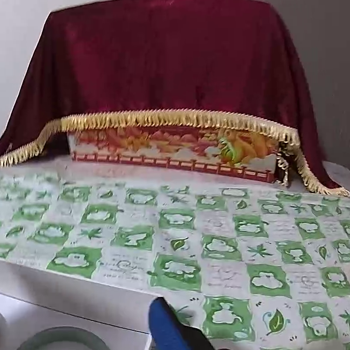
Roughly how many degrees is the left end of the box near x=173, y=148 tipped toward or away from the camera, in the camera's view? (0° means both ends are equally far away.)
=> away from the camera by 8 degrees
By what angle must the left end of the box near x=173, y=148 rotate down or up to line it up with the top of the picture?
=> turn it down by 4 degrees
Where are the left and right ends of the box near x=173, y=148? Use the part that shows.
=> x=68, y=146 and x=277, y=160
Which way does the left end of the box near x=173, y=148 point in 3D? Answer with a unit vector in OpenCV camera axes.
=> (-0.99, -0.07, 0.12)
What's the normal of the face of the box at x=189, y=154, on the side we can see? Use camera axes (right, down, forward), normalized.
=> (-0.13, 0.40, -0.91)
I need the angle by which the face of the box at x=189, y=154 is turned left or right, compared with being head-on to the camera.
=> left by 5 degrees
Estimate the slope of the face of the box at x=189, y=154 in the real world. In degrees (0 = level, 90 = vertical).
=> 89 degrees
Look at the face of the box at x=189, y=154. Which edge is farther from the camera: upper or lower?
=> the lower edge
